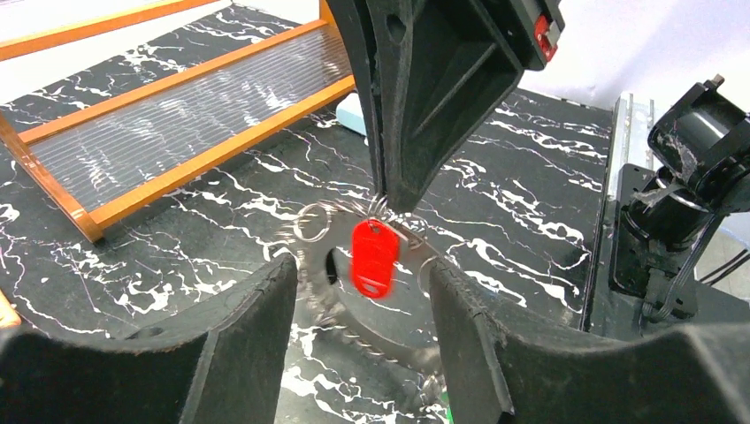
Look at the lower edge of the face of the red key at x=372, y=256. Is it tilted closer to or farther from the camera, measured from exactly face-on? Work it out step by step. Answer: Normal (right, down, forward): (-0.33, 0.53, -0.78)
Result: Farther from the camera.
